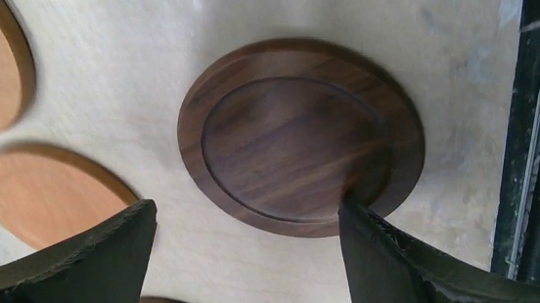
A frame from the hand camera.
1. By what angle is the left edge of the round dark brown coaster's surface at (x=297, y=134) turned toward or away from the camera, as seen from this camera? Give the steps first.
Normal (right, down, forward): x=-0.18, y=0.62, z=-0.77
Result: 9° away
